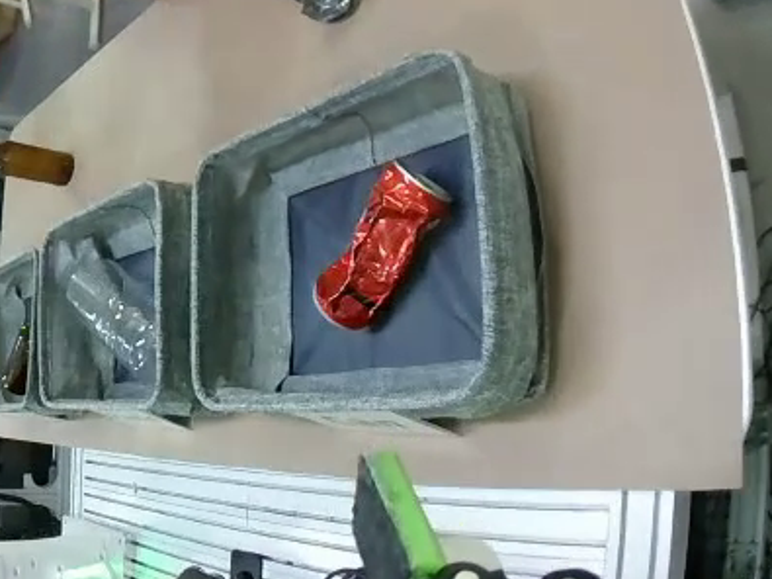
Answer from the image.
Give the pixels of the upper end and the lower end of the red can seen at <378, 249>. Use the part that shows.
<421, 176> and <333, 322>
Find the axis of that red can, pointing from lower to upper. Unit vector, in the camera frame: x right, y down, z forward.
[0.52, -0.81, -0.28]
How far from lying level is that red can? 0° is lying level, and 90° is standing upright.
2 degrees
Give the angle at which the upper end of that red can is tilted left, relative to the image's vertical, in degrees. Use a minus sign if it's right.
-31
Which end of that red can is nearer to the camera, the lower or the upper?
The upper end
